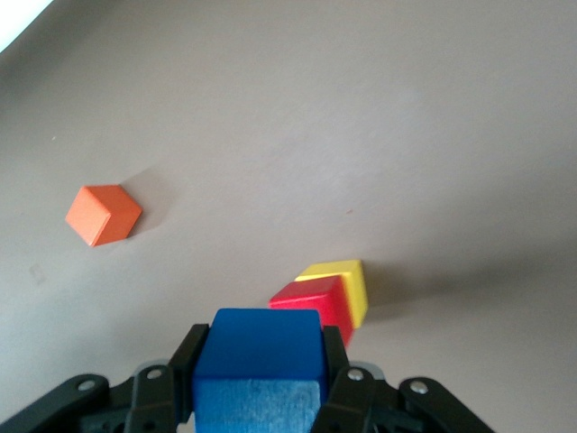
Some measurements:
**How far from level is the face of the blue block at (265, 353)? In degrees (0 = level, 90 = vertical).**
80°.

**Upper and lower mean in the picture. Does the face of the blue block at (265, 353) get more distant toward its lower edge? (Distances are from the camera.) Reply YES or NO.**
NO

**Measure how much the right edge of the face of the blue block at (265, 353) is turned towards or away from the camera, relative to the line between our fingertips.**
1° towards the camera.

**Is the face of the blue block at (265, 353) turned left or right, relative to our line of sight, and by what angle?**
5° left.

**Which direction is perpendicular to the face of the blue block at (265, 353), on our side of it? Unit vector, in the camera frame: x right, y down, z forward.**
x=-0.03, y=-0.95, z=-0.31

